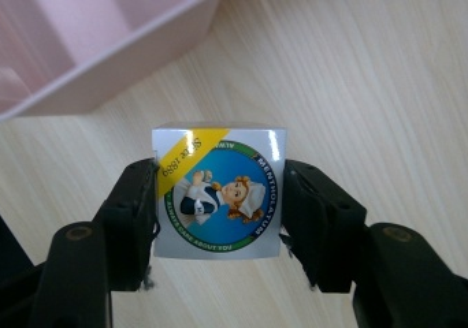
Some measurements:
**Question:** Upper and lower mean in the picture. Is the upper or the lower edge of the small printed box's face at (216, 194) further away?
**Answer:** the lower edge

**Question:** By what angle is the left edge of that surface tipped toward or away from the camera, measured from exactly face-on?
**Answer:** toward the camera by 1°

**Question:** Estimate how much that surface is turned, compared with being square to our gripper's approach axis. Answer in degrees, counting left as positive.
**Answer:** 4

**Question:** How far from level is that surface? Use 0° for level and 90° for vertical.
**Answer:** 5°

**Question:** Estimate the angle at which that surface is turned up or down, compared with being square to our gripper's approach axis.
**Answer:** up by 9°

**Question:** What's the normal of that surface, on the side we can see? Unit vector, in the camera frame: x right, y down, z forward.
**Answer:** x=0.08, y=0.15, z=-0.99

